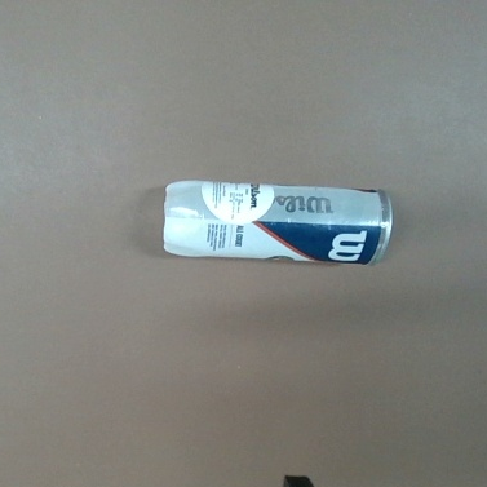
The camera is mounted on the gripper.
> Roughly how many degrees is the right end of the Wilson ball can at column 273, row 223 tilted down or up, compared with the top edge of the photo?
down by 3 degrees
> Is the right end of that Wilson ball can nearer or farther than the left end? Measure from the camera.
farther
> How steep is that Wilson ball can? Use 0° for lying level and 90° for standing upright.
0 degrees
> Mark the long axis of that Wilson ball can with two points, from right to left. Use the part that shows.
column 392, row 229 and column 162, row 218
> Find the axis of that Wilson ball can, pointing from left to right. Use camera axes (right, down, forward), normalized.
(0.99, 0.05, 0.12)
